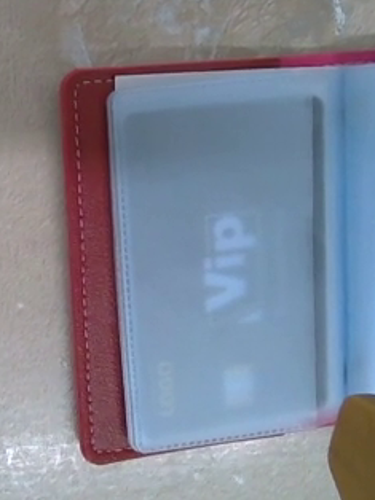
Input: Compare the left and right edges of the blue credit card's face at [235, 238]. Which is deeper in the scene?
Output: Right.
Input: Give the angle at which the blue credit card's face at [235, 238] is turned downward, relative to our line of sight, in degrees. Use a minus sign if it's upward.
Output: 11
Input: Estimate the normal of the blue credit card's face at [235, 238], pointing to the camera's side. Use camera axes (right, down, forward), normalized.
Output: (0.36, 0.19, -0.92)
